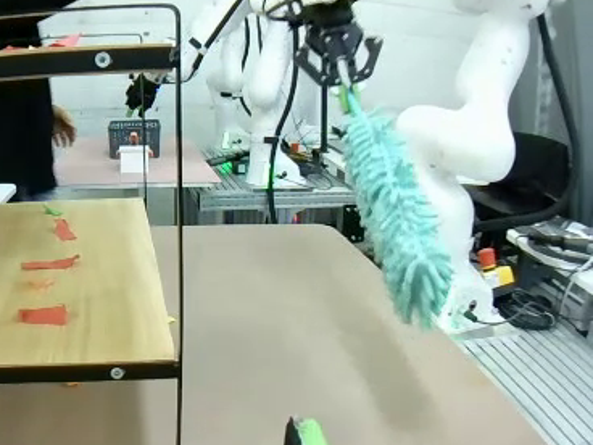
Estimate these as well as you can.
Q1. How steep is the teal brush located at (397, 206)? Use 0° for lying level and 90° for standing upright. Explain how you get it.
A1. Ends: upper (352, 91); lower (434, 324)
Axis, lower to upper (right, down, forward): [-0.14, -0.73, 0.67]
Up: [0.05, -0.96, -0.28]
Result: 30°.

